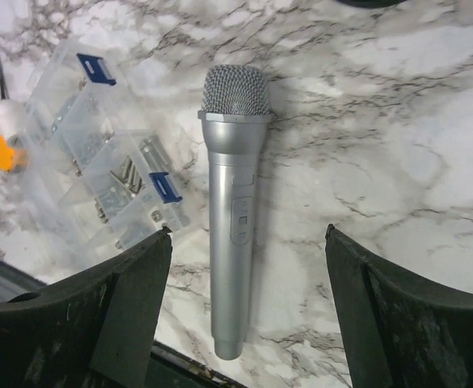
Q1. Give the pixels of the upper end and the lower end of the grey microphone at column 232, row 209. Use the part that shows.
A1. column 237, row 65 and column 228, row 359

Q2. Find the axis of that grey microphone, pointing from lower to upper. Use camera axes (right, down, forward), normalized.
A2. (0.03, -0.93, -0.36)

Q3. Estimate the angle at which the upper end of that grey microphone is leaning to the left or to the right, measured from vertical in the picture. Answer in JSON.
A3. {"direction": "right", "degrees": 2}

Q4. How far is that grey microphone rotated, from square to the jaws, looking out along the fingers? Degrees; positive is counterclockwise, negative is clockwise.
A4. -5

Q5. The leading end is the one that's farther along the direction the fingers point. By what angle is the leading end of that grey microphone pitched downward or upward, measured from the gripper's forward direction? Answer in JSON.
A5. {"direction": "up", "degrees": 61}

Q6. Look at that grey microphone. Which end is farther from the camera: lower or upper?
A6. Lower.

